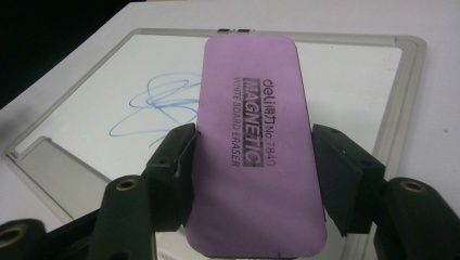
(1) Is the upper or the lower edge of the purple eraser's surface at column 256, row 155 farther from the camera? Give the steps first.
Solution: Normal (right, down, forward): (-0.04, -0.41, -0.91)
Result: Upper.
